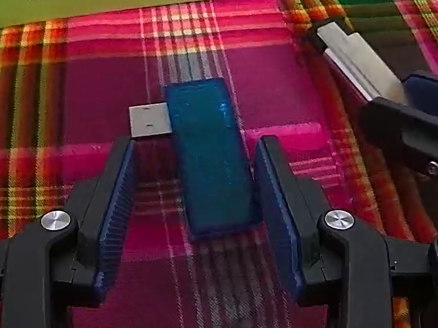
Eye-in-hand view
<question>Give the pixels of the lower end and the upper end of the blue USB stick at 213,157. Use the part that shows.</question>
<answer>226,236 and 199,78</answer>
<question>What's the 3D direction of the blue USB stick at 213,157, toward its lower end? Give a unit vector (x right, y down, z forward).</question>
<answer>(0.16, 0.95, -0.26)</answer>
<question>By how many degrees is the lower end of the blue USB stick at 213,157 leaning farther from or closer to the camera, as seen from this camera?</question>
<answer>Closer by 17 degrees</answer>
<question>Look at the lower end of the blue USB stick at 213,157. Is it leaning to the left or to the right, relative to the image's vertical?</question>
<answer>Right</answer>
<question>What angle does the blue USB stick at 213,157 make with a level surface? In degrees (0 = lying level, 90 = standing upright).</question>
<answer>4 degrees</answer>
